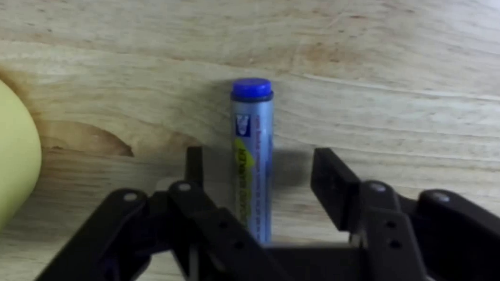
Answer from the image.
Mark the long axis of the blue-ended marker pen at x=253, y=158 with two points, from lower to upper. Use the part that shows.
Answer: x=255, y=242 and x=250, y=78
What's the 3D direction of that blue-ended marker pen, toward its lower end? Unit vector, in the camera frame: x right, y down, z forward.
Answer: (0.03, 0.92, 0.38)
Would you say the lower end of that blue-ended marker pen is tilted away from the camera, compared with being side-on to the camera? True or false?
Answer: true
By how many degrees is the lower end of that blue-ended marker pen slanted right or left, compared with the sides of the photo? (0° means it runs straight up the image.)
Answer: 2° right
